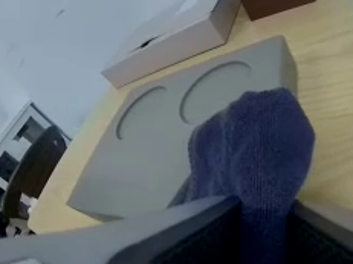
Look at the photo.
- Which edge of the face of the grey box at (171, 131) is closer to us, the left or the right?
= The right edge.
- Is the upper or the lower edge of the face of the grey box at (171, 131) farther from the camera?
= The upper edge.
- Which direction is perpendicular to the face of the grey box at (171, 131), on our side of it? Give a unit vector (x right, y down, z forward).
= (-0.63, -0.57, -0.53)
